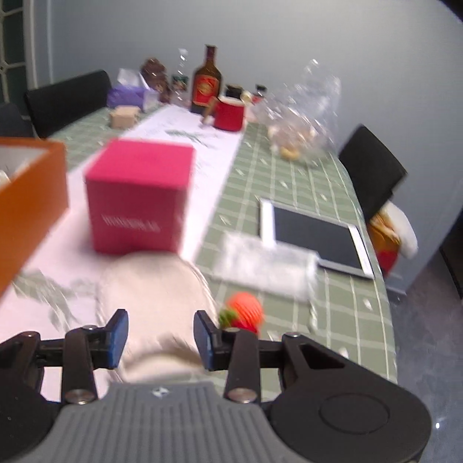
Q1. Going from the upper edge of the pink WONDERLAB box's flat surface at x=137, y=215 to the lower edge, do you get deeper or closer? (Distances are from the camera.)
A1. Deeper.

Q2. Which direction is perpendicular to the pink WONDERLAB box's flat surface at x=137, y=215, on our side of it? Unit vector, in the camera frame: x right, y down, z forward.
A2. (0.03, 0.62, -0.78)

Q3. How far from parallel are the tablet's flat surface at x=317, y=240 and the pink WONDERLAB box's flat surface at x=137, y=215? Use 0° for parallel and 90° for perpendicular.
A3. 89°.

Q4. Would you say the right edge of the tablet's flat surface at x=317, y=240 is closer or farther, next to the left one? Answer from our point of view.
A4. Farther.

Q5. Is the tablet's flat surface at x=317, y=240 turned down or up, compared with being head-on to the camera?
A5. Up.

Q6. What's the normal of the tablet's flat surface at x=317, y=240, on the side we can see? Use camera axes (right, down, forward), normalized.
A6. (0.22, -0.76, -0.61)

